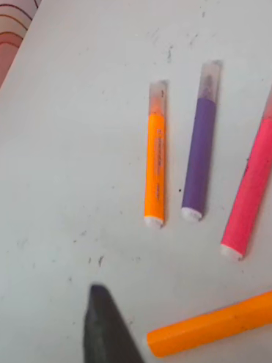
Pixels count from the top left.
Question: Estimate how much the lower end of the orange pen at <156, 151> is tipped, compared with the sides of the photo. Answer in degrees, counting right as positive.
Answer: -1

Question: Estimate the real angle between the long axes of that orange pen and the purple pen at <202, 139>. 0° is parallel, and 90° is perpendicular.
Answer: 11 degrees

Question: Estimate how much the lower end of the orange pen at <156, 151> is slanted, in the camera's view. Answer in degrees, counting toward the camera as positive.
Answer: 33

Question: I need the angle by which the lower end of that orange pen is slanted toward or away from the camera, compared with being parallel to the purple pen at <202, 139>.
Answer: 7 degrees toward

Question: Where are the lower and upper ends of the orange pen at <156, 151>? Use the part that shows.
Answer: <154, 227> and <157, 80>

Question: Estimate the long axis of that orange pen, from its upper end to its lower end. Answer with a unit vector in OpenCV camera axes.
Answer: (-0.07, 0.87, -0.49)

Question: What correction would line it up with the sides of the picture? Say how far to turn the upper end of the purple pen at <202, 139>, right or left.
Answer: turn it 7 degrees left

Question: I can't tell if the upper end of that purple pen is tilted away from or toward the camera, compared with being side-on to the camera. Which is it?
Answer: away

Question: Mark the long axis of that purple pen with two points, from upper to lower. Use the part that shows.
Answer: <212, 60> and <191, 221>

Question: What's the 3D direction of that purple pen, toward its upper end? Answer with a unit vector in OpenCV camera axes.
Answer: (0.22, -0.90, 0.38)

